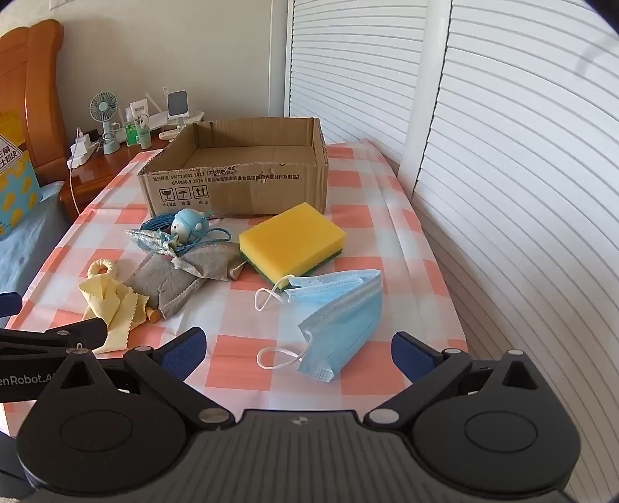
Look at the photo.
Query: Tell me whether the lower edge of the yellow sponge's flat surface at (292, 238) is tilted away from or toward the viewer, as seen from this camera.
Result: Toward
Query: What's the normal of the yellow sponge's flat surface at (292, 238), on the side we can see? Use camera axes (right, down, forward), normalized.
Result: x=0.13, y=-0.67, z=-0.73
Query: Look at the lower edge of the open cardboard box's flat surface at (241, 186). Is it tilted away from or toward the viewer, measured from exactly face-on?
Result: Away
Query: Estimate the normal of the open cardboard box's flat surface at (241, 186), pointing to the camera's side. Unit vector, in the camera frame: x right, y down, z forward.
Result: x=0.06, y=0.67, z=-0.74
